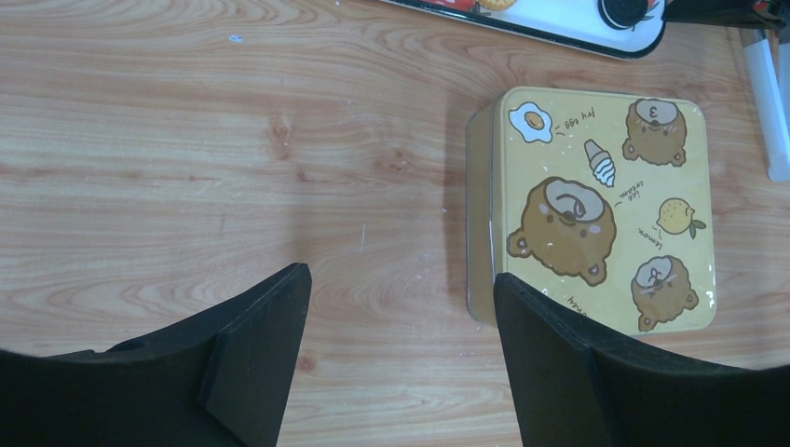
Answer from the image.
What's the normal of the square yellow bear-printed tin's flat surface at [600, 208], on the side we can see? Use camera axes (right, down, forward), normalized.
x=0.21, y=-0.05, z=-0.98

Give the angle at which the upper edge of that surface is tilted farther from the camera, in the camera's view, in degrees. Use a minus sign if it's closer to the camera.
6

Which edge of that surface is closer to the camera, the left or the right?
Left

